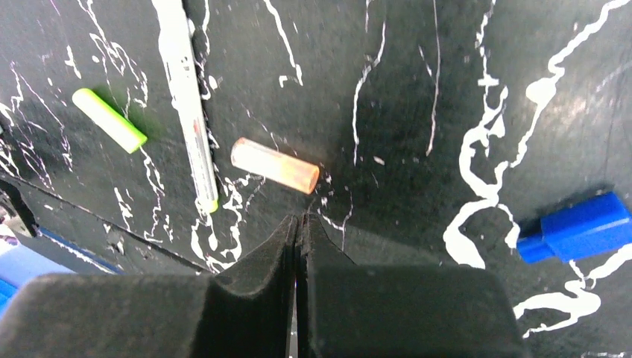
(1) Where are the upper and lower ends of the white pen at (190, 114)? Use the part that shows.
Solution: (165, 0) and (211, 213)
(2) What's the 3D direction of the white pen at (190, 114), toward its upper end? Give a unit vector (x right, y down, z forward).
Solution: [0.01, -0.84, -0.55]
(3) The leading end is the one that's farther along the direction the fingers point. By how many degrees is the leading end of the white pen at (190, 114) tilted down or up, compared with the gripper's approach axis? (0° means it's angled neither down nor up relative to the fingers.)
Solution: 73 degrees up
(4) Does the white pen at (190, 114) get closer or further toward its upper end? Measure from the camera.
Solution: Closer
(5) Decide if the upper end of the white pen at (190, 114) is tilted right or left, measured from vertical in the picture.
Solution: Left
